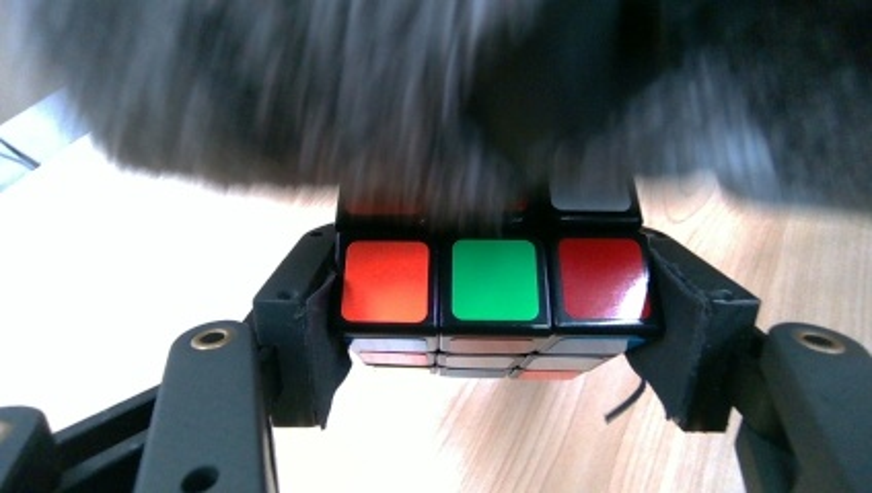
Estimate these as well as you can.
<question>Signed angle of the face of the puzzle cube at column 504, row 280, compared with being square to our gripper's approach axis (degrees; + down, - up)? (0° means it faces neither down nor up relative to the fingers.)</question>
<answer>-37</answer>
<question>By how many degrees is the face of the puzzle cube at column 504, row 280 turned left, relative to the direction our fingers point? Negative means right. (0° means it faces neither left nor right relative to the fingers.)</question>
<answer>2</answer>
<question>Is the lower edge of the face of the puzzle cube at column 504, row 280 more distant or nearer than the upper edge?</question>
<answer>Nearer.</answer>
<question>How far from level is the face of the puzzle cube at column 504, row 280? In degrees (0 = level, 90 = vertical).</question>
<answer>21°.</answer>
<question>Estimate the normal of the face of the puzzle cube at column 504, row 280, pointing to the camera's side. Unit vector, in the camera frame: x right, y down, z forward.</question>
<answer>[-0.03, -0.33, -0.94]</answer>
